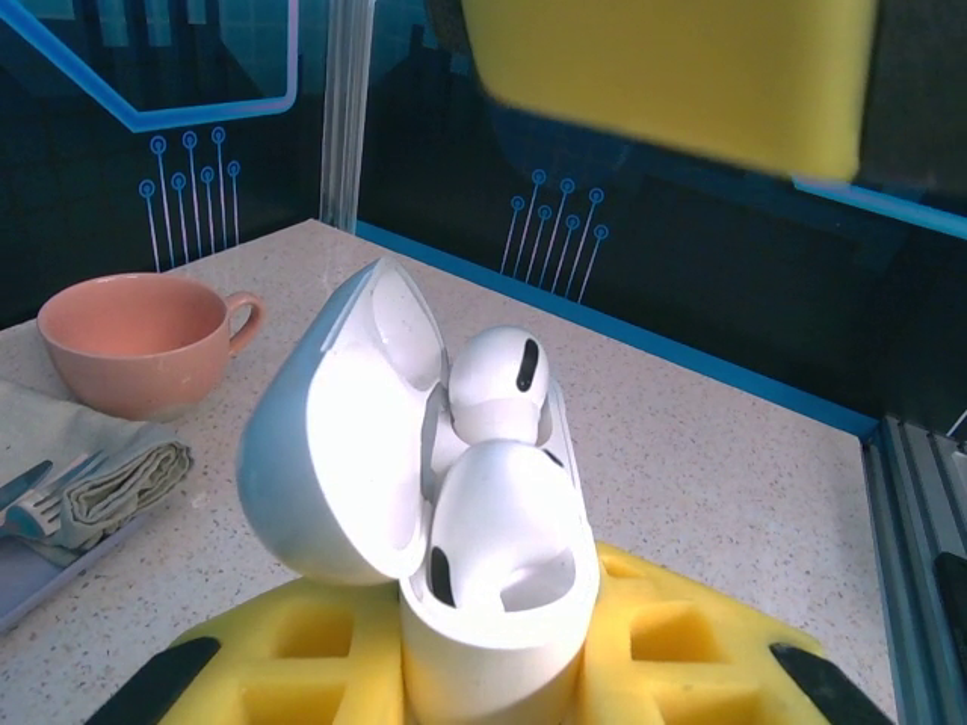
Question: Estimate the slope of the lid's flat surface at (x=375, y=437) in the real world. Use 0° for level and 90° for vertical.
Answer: 52°

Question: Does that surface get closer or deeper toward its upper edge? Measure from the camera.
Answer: Deeper

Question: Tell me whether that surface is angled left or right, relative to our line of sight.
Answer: Right

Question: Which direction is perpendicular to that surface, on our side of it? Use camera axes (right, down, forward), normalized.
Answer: x=0.89, y=-0.38, z=-0.24

